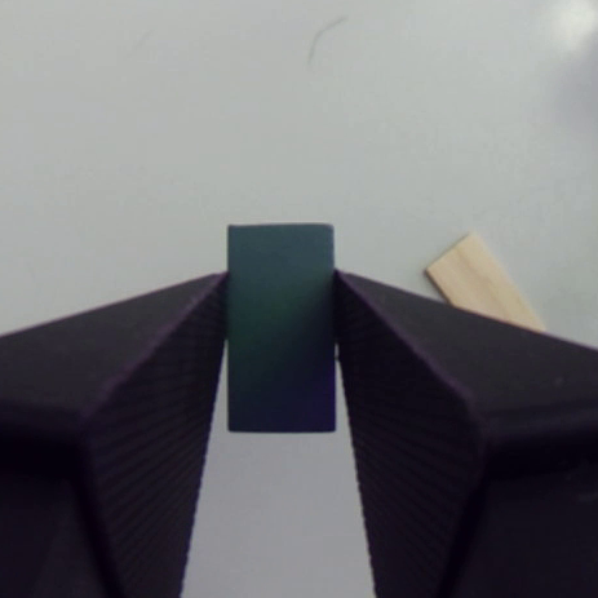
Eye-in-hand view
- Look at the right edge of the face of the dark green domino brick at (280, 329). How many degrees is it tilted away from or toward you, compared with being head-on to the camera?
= 0°.
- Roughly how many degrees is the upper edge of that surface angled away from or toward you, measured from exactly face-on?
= Toward me by 8°.
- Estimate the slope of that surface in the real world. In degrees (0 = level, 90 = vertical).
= 7°.
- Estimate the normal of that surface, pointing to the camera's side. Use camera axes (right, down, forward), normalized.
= (0.03, 0.09, -1.00)
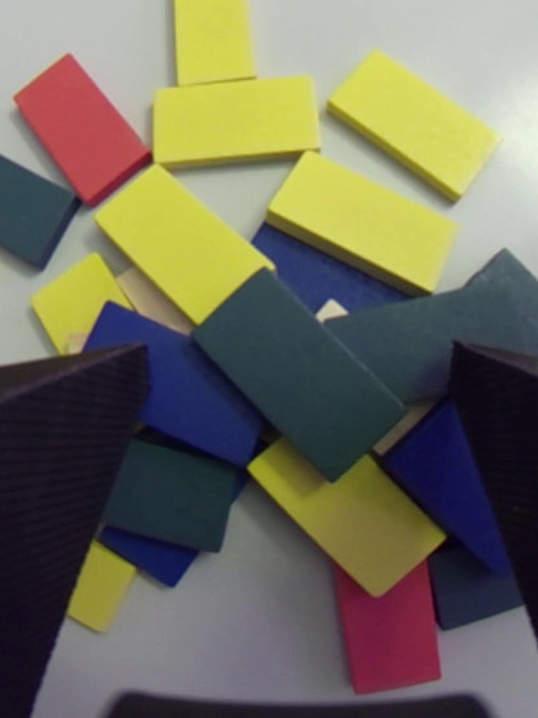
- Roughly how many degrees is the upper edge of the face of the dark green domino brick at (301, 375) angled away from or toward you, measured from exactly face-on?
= Away from me by 2°.
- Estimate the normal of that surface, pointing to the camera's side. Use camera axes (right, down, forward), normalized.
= (-0.04, -0.06, -1.00)
